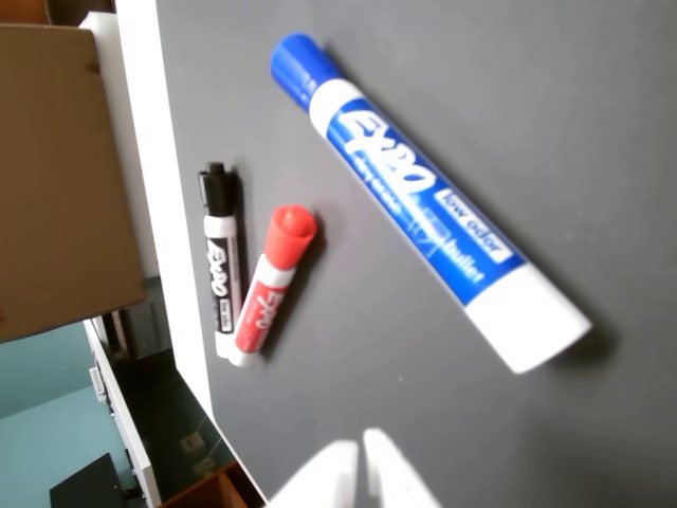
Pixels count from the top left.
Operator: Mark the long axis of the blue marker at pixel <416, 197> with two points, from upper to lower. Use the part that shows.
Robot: <280, 40> and <555, 356>
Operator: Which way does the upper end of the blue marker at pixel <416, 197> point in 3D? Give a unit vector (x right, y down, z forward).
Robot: (-0.50, -0.75, 0.44)
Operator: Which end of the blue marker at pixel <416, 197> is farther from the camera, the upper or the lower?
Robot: Upper.
